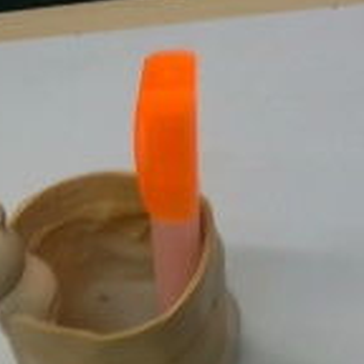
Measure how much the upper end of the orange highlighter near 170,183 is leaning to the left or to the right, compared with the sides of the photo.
4° to the left
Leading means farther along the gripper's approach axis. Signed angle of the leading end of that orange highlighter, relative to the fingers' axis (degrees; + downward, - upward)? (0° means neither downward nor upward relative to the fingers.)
71
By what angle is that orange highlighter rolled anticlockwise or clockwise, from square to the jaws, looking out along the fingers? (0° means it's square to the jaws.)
7° anticlockwise
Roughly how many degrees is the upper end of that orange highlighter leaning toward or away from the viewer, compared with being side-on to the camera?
36° toward the viewer
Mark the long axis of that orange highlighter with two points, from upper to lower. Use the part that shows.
161,51 and 179,311
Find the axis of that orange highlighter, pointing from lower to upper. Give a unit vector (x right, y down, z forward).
x=-0.05, y=-0.83, z=-0.55
